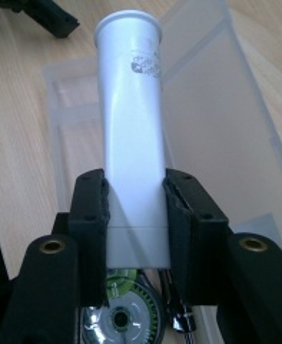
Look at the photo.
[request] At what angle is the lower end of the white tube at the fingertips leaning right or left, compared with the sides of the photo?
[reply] 2° right.
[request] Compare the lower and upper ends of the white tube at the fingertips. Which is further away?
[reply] The upper end.
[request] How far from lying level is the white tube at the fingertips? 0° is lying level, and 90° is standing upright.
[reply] 9°.
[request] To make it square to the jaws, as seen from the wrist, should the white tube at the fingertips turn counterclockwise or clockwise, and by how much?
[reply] Turn it 2° clockwise.
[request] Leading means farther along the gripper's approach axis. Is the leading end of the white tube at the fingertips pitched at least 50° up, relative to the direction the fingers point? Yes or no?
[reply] Yes.
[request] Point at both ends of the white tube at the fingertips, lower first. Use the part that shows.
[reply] x=138, y=267 and x=128, y=11
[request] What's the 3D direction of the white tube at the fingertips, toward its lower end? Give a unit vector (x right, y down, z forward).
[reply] (0.04, 0.98, -0.19)
